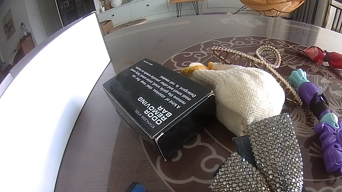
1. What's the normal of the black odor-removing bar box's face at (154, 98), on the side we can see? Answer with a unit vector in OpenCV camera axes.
[-0.21, -0.74, -0.64]
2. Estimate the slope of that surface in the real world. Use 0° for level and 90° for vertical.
1 degree
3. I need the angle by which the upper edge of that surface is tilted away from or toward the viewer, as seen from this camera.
Away from the viewer by 49 degrees
